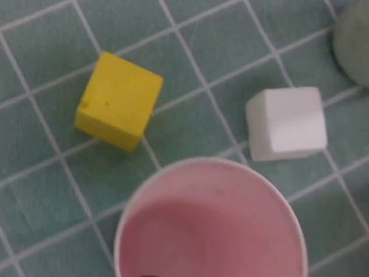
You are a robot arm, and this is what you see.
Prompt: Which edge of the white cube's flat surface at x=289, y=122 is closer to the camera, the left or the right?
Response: left

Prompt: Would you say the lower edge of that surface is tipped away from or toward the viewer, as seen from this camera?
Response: toward

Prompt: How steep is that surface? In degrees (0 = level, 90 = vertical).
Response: 1°

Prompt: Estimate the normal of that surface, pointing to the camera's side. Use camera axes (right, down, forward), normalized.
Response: (0.27, -0.31, -0.91)

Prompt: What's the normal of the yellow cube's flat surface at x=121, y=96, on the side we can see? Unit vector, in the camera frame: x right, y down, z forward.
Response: (0.24, -0.28, -0.93)

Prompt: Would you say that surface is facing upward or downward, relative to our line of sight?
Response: up

